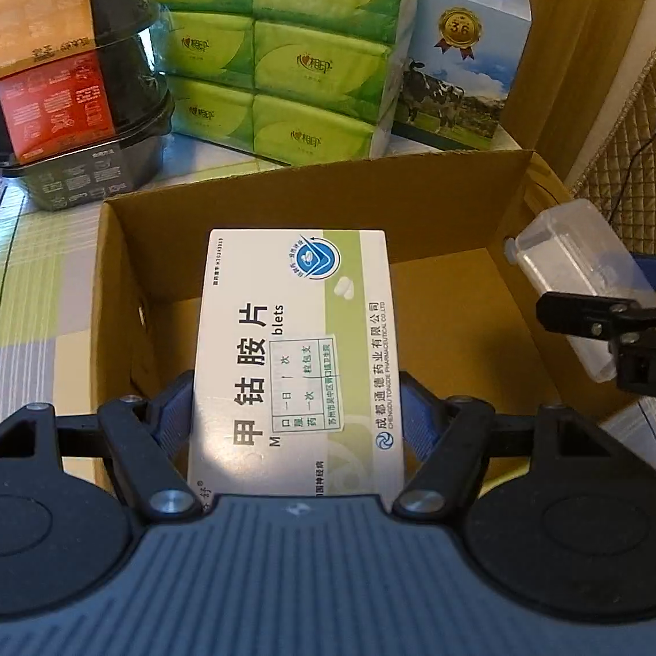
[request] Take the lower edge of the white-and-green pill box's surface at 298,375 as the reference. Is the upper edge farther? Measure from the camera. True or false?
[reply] true
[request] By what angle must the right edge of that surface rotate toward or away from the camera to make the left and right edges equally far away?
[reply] turn it 1° toward the camera
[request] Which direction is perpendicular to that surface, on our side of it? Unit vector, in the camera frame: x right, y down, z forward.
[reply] x=0.07, y=-0.35, z=-0.93
